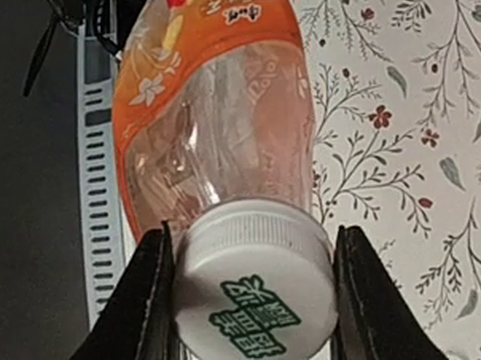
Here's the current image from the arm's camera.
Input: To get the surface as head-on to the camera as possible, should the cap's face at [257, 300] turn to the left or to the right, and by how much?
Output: turn it left by 1 degree
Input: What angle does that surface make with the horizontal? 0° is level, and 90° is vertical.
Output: 32 degrees
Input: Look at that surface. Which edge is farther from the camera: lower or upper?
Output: lower
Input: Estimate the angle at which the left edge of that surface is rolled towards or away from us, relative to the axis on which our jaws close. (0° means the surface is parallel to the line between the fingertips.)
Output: towards by 1 degree
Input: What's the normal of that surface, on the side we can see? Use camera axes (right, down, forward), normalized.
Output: (-0.01, 0.33, -0.94)
